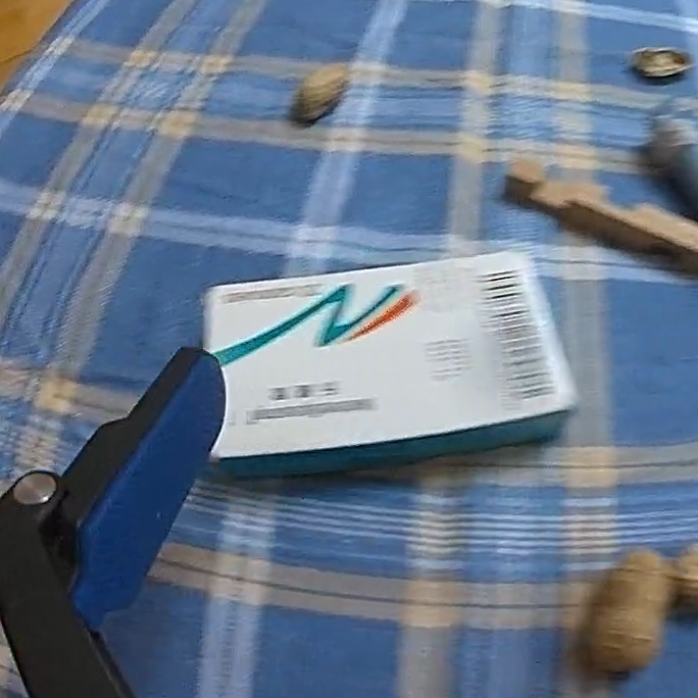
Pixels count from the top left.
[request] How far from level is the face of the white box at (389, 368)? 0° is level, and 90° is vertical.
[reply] 1°
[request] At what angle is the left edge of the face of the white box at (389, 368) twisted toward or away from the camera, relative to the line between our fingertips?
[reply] toward the camera by 4°
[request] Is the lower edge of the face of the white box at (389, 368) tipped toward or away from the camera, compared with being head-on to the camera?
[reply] toward the camera
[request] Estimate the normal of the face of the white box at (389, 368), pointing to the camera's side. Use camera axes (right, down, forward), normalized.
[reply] [-0.08, -0.42, -0.90]
